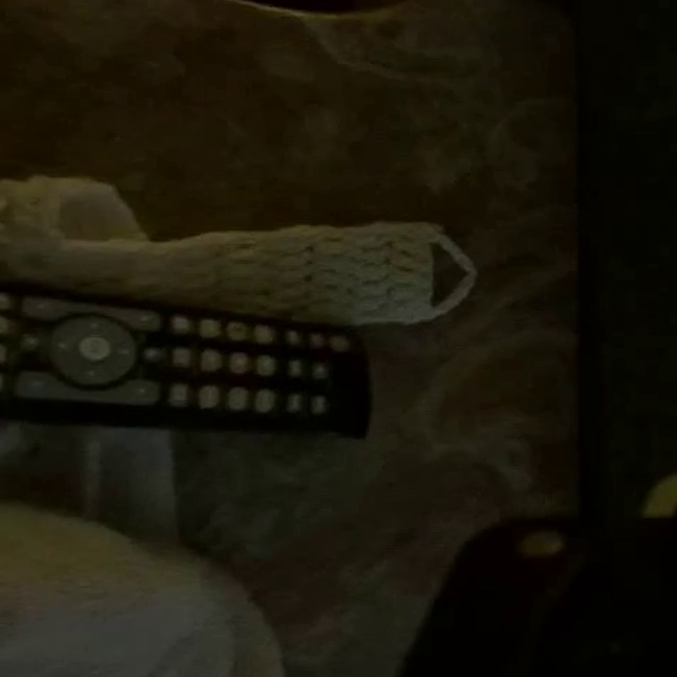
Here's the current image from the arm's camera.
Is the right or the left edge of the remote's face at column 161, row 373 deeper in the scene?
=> right
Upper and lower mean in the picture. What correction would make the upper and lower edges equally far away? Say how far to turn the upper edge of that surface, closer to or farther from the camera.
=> turn it 22 deg closer to the camera
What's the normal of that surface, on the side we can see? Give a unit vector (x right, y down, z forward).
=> (0.48, -0.36, -0.80)
